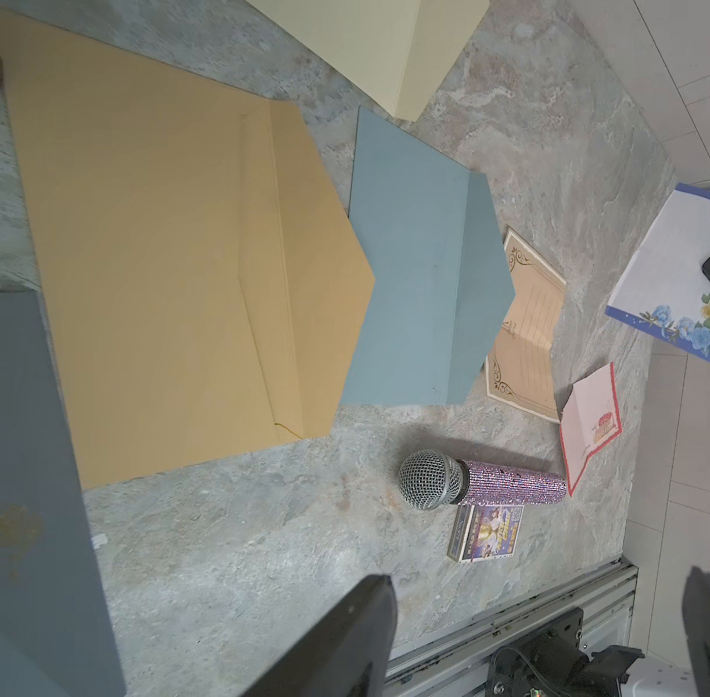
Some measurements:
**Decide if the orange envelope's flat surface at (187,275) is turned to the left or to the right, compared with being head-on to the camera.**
Right.

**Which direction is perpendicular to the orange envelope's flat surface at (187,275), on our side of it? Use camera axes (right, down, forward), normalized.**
[0.42, 0.07, -0.91]

